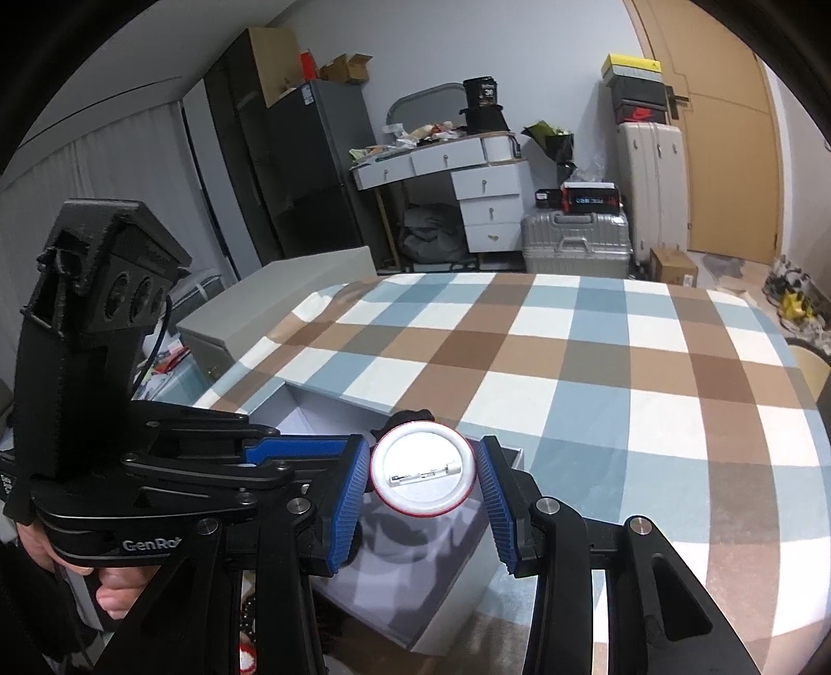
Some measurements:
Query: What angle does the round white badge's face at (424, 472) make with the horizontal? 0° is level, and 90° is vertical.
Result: 16°
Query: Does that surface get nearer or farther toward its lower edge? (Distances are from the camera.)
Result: nearer
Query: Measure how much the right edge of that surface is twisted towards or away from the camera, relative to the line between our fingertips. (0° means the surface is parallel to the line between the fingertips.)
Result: 1° towards the camera
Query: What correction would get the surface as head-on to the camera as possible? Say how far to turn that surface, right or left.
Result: turn it 1° right
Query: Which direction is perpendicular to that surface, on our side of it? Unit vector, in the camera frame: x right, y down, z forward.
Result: [-0.04, -0.74, -0.67]
